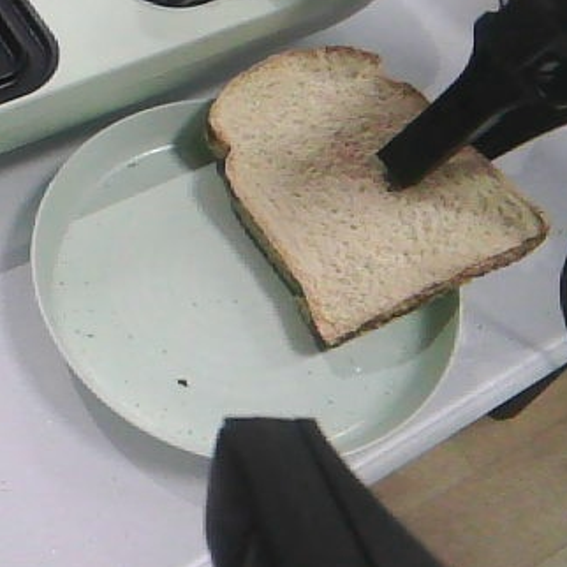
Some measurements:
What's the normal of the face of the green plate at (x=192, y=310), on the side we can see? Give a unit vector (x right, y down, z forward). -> [0.28, -0.51, -0.81]
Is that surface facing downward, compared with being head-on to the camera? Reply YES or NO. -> NO
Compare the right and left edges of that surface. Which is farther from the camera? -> right
